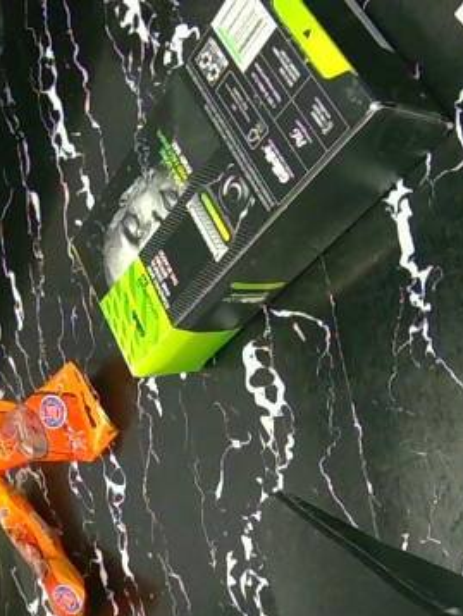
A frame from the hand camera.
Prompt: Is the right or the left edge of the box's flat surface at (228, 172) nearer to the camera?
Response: right

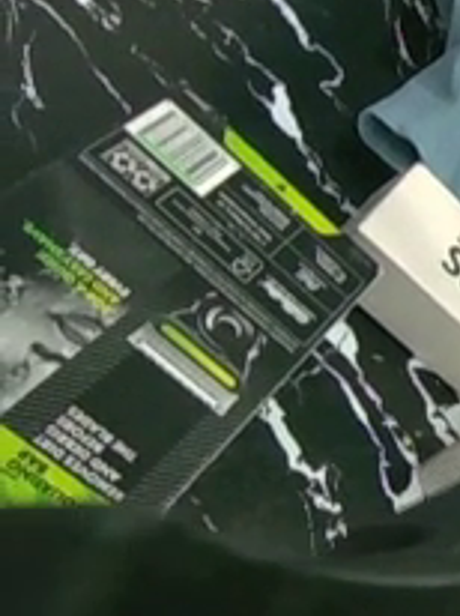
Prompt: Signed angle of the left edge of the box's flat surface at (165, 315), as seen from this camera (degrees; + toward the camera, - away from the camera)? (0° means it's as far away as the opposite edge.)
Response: 31

